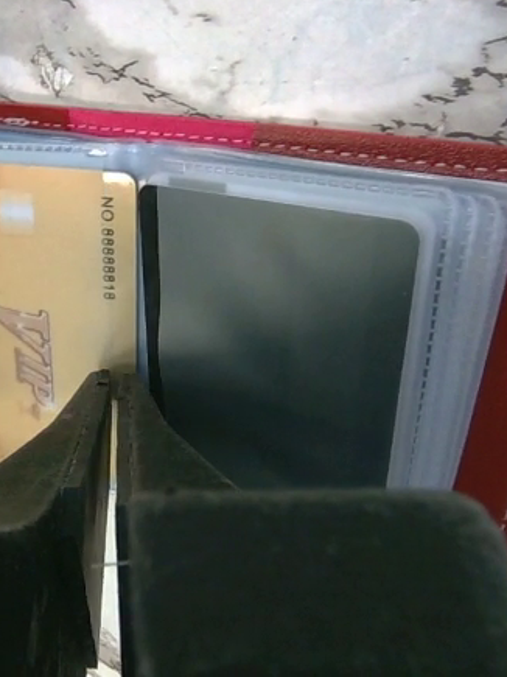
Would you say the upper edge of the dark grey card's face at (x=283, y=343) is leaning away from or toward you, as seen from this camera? Toward
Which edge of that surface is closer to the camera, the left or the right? Right
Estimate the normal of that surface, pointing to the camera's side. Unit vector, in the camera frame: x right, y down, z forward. (-0.44, 0.40, -0.80)
